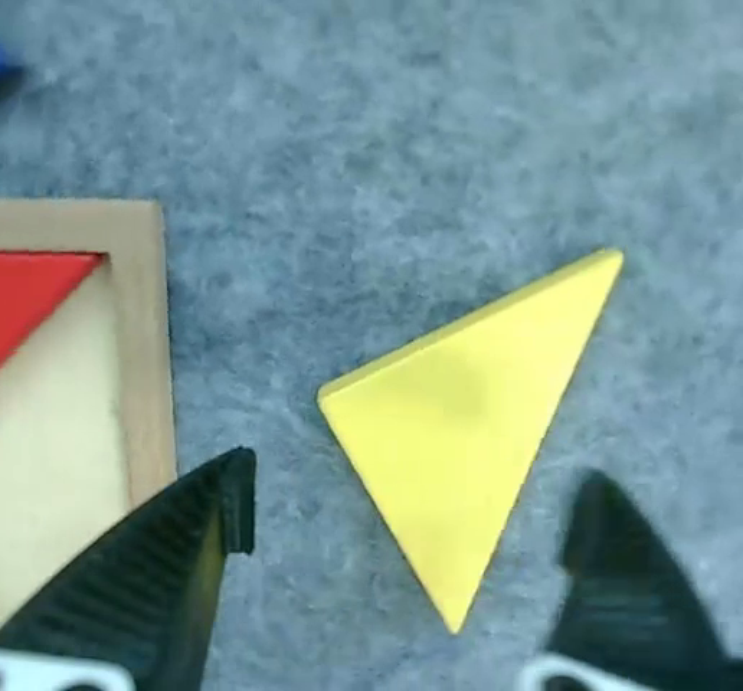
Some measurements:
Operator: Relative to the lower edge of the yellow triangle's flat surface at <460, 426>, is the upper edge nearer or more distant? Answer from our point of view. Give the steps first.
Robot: Normal (right, down, forward): x=0.05, y=0.27, z=-0.96
Result: nearer
